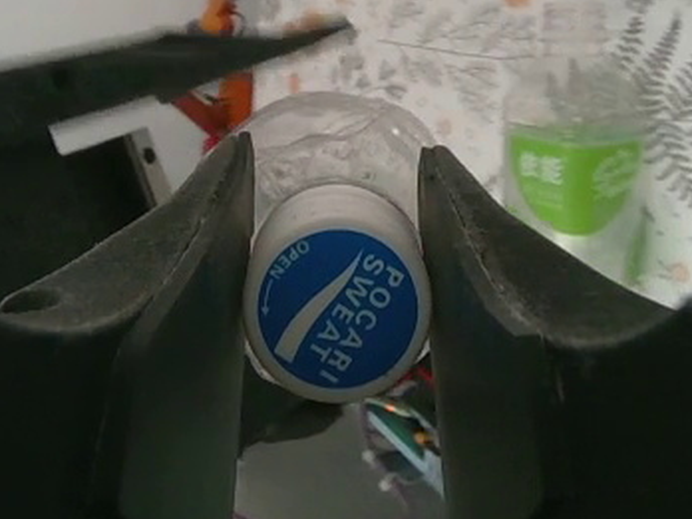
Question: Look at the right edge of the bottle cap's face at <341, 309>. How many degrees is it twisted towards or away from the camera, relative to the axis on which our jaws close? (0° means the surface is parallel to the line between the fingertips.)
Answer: 2 degrees away.

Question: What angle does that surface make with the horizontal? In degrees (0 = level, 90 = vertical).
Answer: 59 degrees.

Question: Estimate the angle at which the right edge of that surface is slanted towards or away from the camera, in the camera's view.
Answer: 1 degree away.

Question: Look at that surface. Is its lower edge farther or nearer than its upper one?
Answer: Farther.

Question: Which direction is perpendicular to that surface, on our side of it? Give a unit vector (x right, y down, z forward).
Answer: x=0.03, y=0.29, z=-0.96

